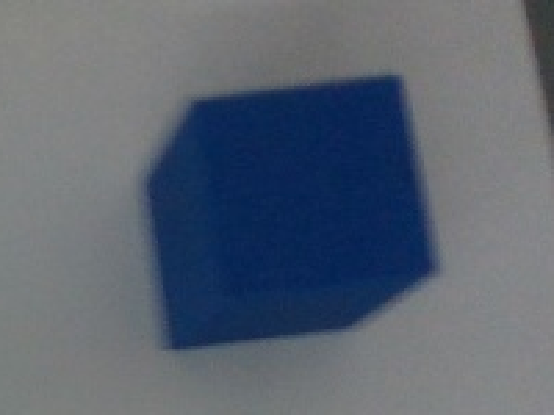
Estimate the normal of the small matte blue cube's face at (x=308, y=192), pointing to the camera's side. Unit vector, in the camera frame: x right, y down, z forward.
x=0.30, y=-0.33, z=-0.89
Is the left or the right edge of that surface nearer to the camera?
Left
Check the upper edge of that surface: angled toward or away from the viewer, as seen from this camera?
Away
